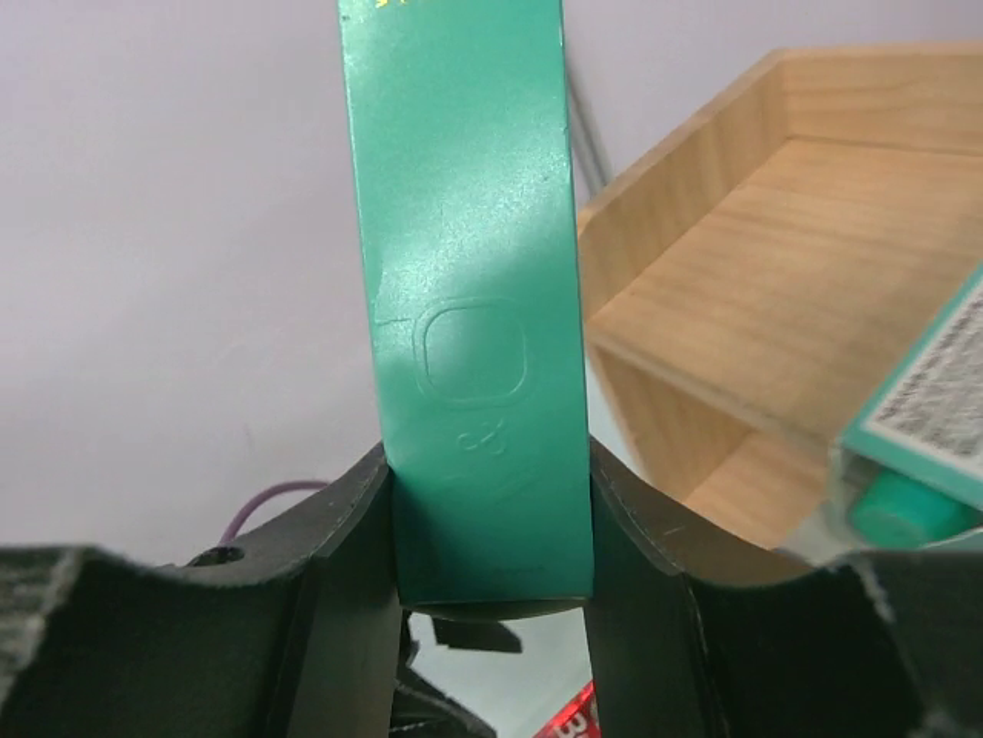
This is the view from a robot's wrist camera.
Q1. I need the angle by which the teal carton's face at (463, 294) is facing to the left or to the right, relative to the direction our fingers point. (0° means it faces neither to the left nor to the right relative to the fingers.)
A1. 0 degrees.

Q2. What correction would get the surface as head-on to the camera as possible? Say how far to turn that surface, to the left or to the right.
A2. Turn it to the right by 4 degrees.

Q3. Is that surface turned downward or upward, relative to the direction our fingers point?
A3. Upward.

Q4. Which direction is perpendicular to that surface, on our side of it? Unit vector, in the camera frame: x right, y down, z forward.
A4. x=-0.02, y=0.10, z=-1.00

